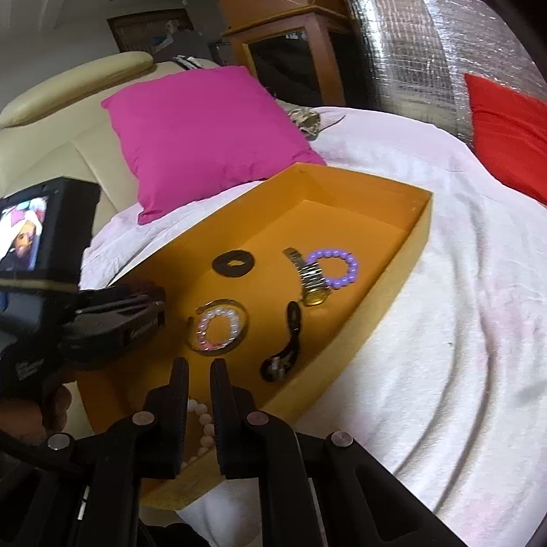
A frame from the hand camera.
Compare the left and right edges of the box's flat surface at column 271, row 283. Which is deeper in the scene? left
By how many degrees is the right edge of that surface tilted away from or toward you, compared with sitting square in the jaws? toward by 20 degrees
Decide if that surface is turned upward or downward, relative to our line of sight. up
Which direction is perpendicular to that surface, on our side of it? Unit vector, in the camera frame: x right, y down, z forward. x=-0.17, y=-0.75, z=-0.64
